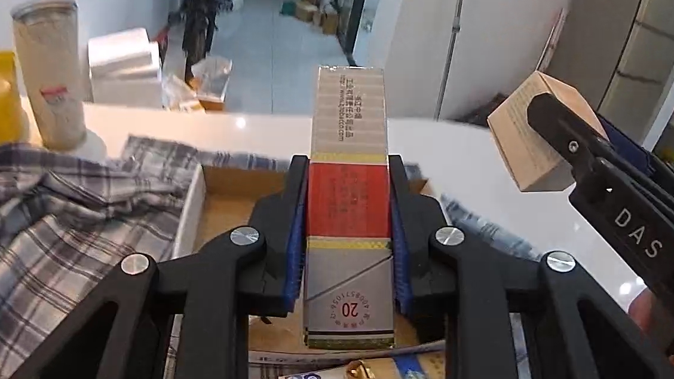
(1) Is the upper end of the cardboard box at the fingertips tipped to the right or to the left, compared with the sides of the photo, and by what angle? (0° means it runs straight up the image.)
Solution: 0 degrees.
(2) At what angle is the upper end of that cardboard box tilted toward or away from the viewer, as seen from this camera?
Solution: 17 degrees away from the viewer.
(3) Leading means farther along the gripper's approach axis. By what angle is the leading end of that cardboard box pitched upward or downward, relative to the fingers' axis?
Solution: 39 degrees upward.
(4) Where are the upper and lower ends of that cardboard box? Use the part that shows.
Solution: (x=349, y=67) and (x=348, y=349)
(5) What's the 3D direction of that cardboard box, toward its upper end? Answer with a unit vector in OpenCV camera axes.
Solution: (0.02, -0.95, 0.30)
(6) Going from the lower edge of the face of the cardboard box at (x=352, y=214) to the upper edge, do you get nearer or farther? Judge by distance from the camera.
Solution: Farther.
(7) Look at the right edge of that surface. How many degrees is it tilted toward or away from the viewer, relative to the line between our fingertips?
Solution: 2 degrees away from the viewer.
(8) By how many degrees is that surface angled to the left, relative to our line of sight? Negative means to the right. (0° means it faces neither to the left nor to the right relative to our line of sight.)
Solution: -4
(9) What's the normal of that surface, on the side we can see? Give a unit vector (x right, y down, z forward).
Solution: (0.02, -0.30, -0.95)
